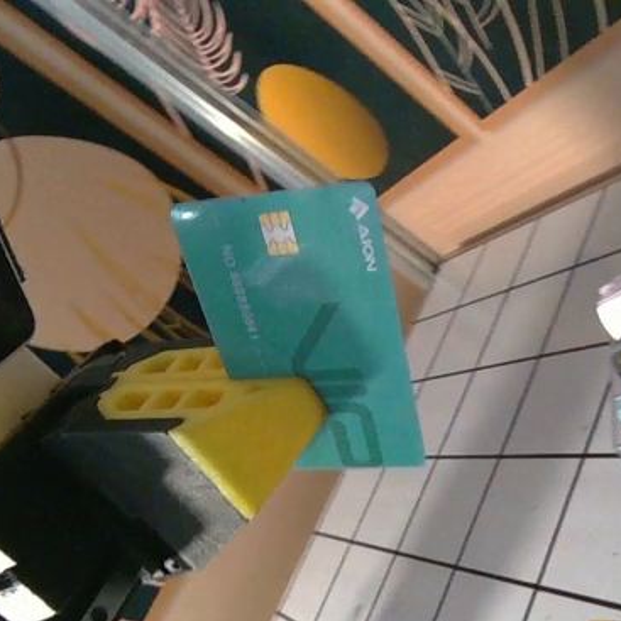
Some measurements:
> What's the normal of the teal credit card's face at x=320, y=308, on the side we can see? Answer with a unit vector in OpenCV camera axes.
[-0.31, 0.44, -0.84]
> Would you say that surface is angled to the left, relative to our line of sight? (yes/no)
yes
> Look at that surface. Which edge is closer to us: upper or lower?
upper
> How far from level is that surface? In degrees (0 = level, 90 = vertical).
78 degrees
